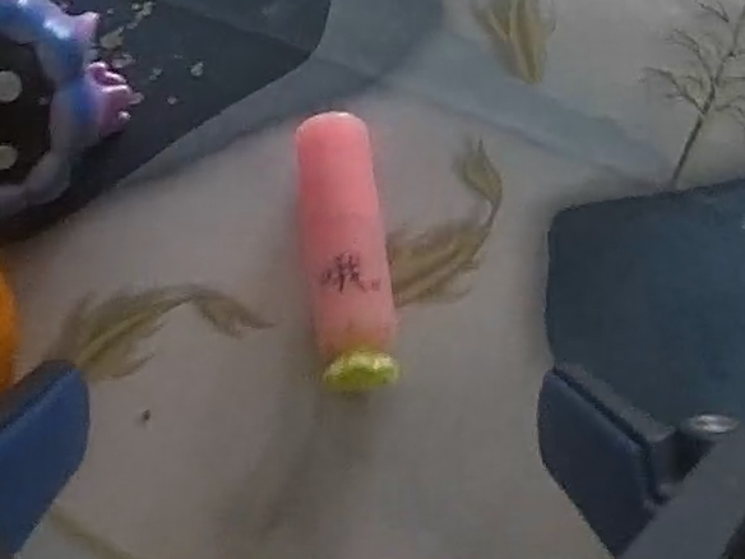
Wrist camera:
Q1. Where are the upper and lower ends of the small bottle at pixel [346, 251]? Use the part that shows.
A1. [326, 112] and [365, 390]

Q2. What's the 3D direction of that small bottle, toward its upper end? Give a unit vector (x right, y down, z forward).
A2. x=-0.14, y=-0.91, z=0.38

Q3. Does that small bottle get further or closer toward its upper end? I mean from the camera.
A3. further

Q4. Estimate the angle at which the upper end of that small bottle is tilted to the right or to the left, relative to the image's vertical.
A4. 8 deg left

